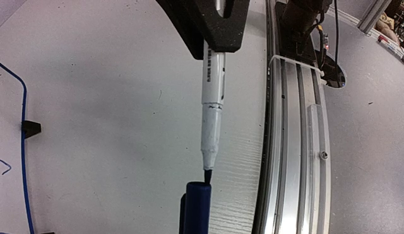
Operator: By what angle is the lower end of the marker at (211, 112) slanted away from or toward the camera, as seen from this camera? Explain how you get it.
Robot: Ends: lower (207, 183); upper (215, 41)
Axis, upper to lower (right, down, forward): x=-0.05, y=1.00, z=-0.04
Result: 4 degrees toward the camera
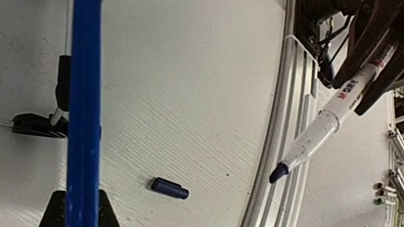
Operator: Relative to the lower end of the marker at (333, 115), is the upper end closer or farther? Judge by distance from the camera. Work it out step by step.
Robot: Ends: upper (388, 41); lower (269, 181)
Axis, lower to upper (right, down, forward): x=0.73, y=-0.46, z=0.51
Result: farther
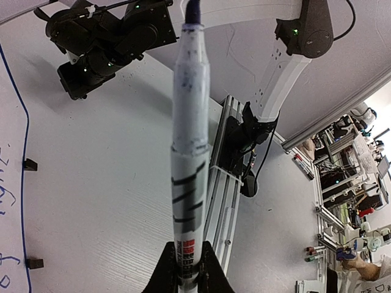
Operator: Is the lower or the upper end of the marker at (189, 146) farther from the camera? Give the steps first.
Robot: Ends: lower (186, 292); upper (192, 0)
Axis, upper to lower (right, down, forward): x=-0.03, y=0.95, z=0.30
Result: the lower end
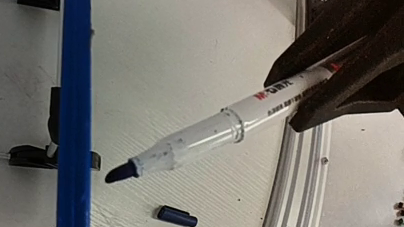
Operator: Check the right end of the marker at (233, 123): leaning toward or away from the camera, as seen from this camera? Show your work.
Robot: Ends: right (353, 52); left (107, 182)
Axis, left to right (right, down, forward): x=0.78, y=-0.35, z=0.51
Result: away from the camera
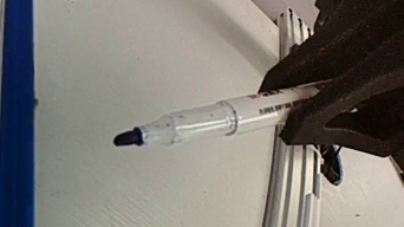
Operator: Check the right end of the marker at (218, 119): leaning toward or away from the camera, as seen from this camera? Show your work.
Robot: Ends: right (323, 93); left (114, 144)
Axis, left to right (right, down, forward): x=0.79, y=-0.18, z=0.59
Result: away from the camera
